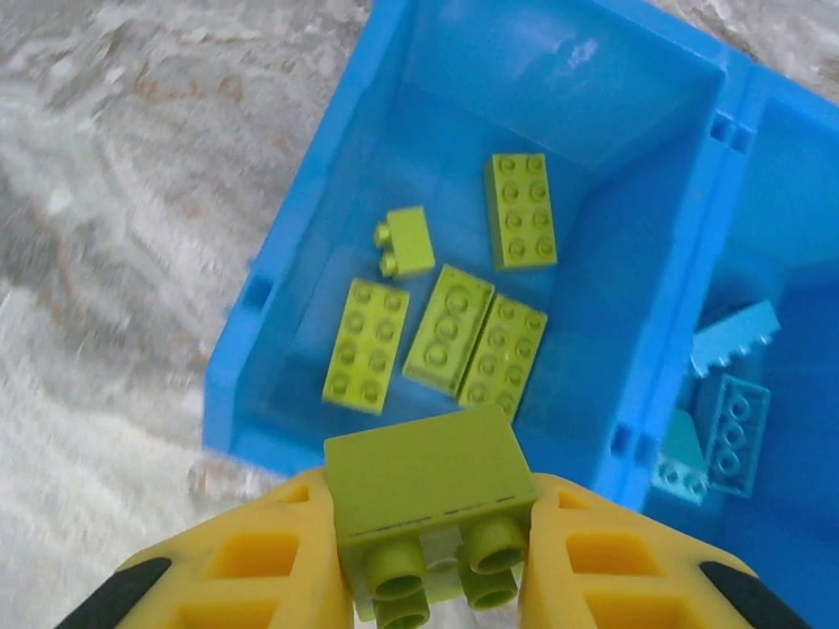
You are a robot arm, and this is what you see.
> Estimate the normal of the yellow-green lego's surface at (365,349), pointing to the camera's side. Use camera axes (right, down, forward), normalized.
(0.16, -0.09, -0.98)
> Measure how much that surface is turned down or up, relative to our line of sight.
2 degrees up
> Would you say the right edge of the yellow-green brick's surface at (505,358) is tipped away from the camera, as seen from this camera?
yes
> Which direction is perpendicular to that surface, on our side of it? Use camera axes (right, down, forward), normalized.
(0.09, -0.09, -0.99)
